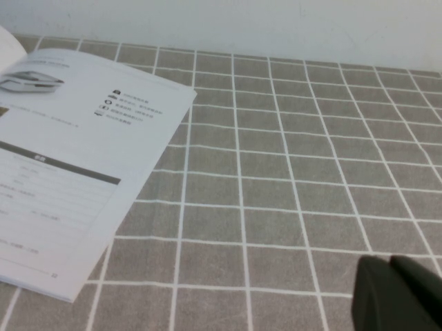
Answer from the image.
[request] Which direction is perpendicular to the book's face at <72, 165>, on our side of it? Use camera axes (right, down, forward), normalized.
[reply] x=0.19, y=-0.76, z=-0.63
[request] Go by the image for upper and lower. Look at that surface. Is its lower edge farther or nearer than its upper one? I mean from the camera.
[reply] nearer
